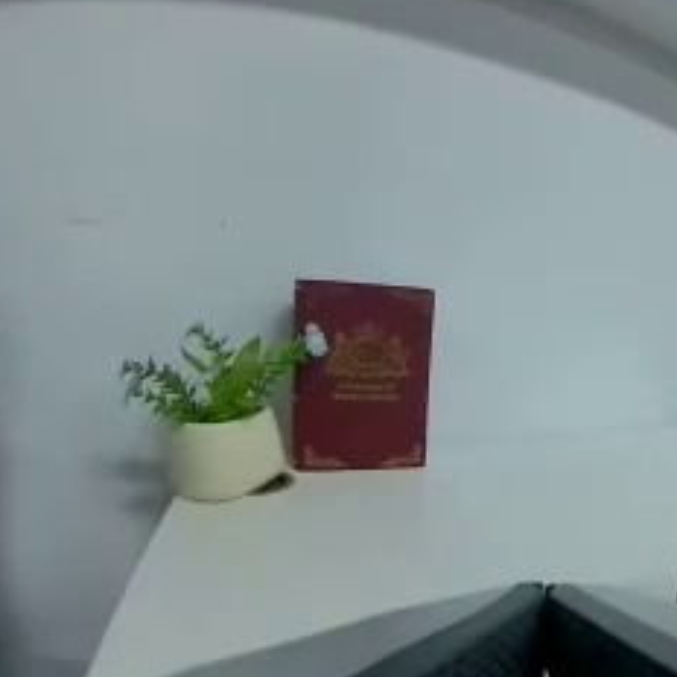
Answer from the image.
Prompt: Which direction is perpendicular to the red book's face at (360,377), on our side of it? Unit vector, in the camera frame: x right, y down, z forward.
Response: [-0.03, 0.07, -1.00]

